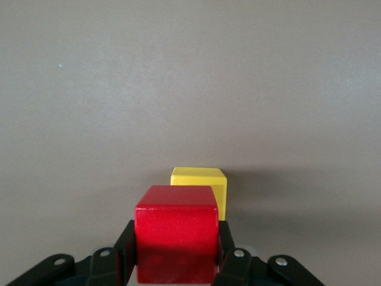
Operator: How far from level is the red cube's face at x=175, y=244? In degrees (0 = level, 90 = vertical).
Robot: 4°.
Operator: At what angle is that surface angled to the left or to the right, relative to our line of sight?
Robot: 5° to the left.
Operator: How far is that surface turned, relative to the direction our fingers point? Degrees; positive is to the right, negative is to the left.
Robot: -1
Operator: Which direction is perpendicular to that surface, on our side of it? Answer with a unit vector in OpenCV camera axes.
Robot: x=-0.02, y=0.00, z=-1.00
